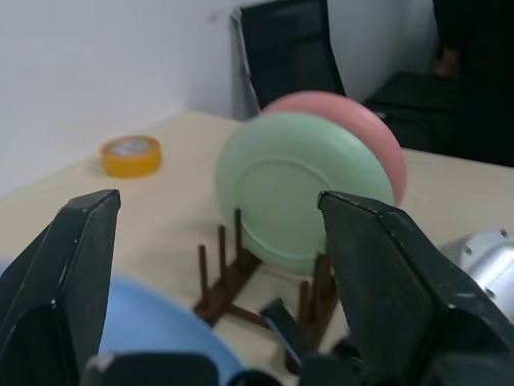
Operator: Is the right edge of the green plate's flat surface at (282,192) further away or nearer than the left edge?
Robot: nearer
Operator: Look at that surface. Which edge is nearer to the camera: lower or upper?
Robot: upper
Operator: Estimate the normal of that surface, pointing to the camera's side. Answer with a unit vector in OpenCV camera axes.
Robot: (-0.36, 0.44, -0.82)
